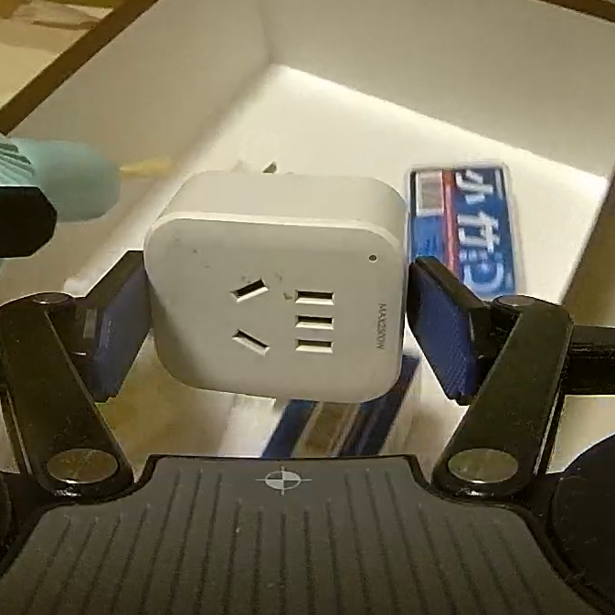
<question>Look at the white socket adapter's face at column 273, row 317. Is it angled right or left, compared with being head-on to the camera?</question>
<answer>Left</answer>
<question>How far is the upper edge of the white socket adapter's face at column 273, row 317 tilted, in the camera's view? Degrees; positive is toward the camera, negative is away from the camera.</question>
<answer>34</answer>
